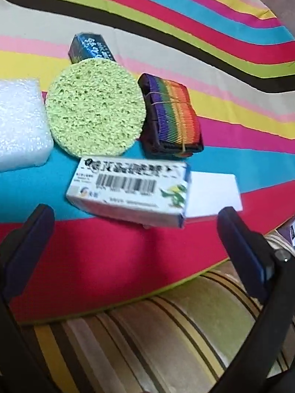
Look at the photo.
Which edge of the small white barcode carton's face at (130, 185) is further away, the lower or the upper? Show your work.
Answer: Normal (right, down, forward): x=-0.19, y=-0.40, z=-0.89
Result: Upper
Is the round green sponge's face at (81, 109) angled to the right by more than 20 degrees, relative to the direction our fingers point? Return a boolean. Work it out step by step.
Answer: Normal (right, down, forward): x=0.52, y=0.18, z=-0.84
Fingers: x=-0.06, y=-0.47, z=0.88
Result: True
